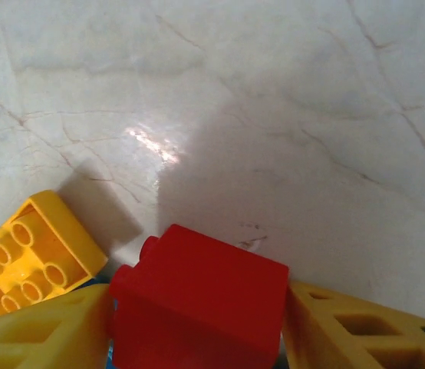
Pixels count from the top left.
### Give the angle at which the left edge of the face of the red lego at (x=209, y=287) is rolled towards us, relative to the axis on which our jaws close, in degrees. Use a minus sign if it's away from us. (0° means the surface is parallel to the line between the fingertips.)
11

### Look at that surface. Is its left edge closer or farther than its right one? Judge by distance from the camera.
closer

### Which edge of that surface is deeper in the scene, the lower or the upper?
upper

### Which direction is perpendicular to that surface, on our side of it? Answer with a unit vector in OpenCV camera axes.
x=0.20, y=-0.85, z=-0.49

